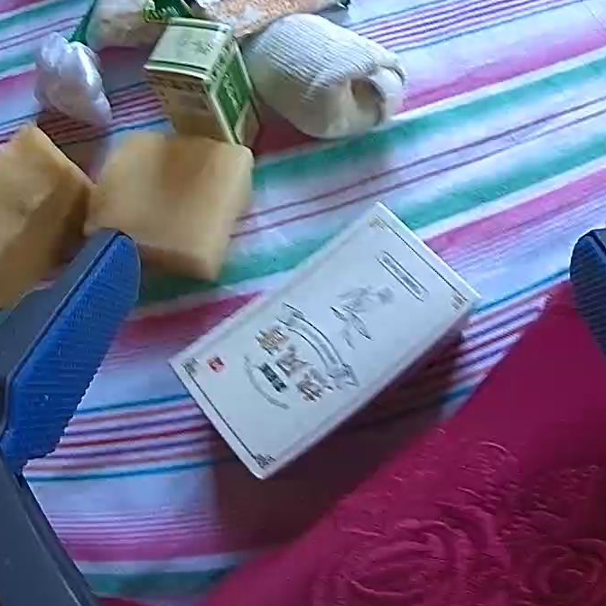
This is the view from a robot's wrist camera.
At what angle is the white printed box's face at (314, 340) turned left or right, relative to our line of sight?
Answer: Left by 8 degrees.
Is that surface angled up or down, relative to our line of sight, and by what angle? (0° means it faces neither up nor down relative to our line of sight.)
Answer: Up by 12 degrees.
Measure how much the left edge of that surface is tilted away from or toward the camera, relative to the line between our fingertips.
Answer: Away from the camera by 4 degrees.
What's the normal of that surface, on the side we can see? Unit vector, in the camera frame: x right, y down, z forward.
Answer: (-0.15, -0.28, -0.95)
